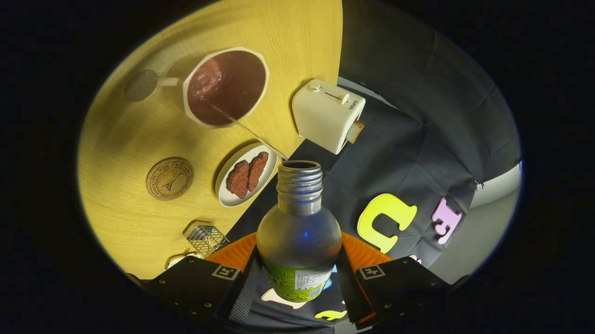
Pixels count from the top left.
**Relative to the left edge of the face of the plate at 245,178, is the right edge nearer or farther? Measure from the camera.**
Farther

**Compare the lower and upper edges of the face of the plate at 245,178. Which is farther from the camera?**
Lower

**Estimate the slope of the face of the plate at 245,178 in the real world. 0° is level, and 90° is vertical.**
2°

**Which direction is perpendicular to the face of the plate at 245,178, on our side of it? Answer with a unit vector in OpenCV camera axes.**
(0.83, 0.47, -0.29)

